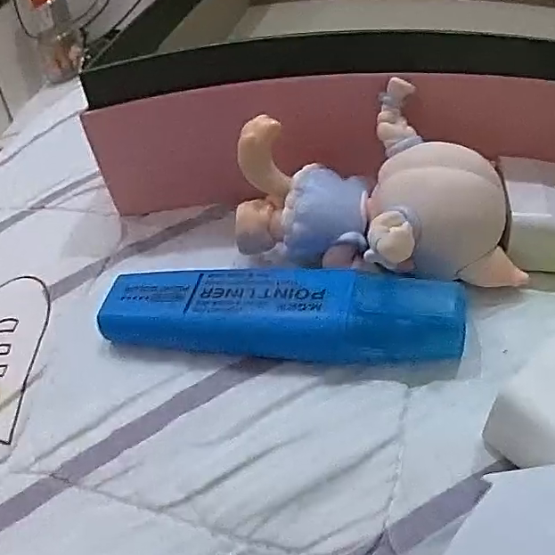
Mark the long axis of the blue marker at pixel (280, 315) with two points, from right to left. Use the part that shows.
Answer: (465, 329) and (98, 307)
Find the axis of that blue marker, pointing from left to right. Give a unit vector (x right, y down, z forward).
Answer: (0.95, 0.06, -0.30)
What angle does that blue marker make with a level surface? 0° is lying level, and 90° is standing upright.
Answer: 0°.
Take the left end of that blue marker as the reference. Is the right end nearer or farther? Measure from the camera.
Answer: Nearer.
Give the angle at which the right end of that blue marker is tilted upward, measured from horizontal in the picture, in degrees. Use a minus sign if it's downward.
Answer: -3
